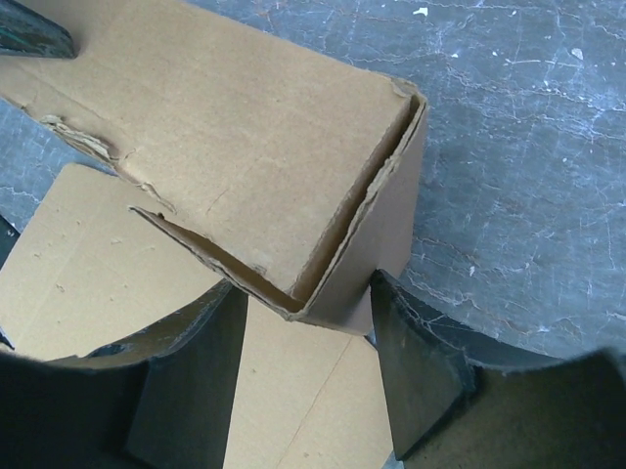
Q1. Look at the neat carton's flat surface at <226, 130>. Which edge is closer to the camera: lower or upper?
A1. The lower edge

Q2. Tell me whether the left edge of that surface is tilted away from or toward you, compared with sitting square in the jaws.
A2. Away from me

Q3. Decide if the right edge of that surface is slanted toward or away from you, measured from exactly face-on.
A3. Toward me

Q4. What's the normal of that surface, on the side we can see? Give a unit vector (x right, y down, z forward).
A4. x=-0.28, y=-0.21, z=-0.94

